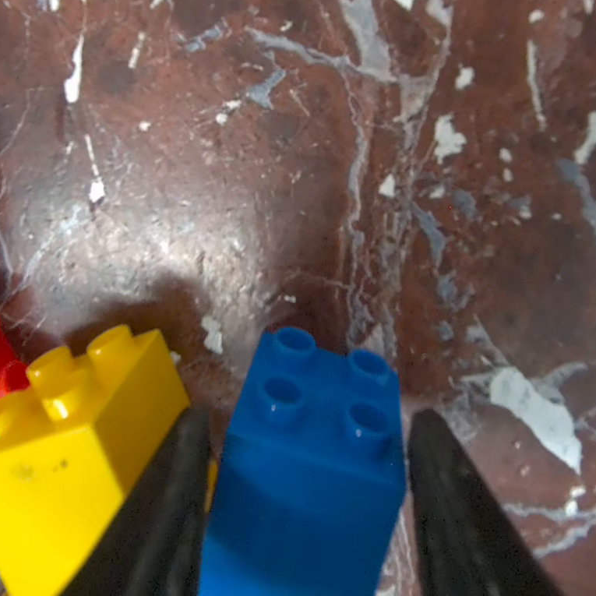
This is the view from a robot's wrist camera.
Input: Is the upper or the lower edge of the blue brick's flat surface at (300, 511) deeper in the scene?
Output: the lower edge
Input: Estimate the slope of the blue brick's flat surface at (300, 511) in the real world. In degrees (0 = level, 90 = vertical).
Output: 6°
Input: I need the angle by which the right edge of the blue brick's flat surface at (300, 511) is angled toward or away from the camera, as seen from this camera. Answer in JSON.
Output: {"direction": "toward", "degrees": 6}
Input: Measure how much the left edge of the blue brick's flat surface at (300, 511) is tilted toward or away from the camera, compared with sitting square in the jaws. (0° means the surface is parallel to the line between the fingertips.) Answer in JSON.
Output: {"direction": "away", "degrees": 5}
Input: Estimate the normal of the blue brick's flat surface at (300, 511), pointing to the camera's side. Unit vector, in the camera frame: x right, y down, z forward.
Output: [-0.08, 0.36, -0.93]
